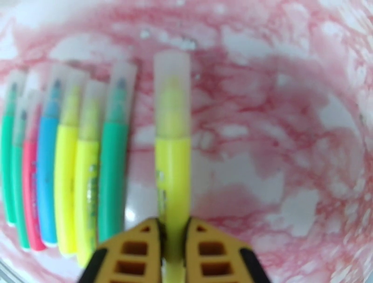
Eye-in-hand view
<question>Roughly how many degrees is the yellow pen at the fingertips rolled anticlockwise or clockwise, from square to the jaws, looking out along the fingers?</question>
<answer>0 deg.</answer>
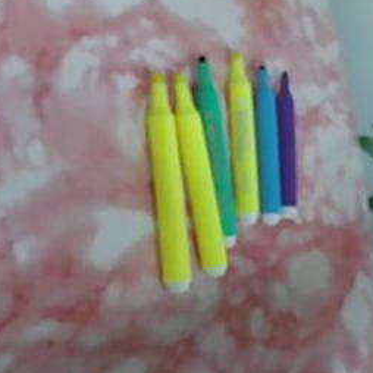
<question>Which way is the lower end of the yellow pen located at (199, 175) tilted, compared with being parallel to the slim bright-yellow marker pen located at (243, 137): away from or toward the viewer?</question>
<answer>Away.</answer>
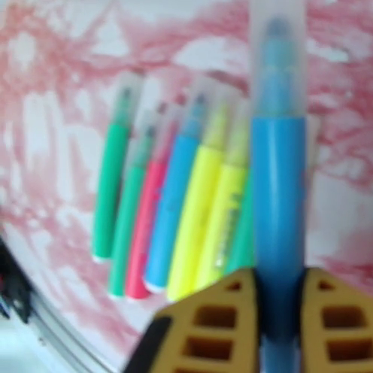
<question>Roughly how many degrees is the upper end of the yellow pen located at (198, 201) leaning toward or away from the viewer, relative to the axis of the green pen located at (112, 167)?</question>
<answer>6 deg toward.</answer>
